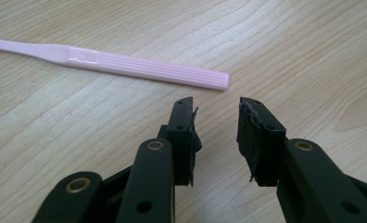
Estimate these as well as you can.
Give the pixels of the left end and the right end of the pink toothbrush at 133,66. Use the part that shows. 0,44 and 228,82
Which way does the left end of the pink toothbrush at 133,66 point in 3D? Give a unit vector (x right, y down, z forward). (-0.99, -0.14, -0.07)
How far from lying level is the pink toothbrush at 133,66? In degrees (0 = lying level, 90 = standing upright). 1°
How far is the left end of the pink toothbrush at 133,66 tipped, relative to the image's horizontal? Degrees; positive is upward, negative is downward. 9
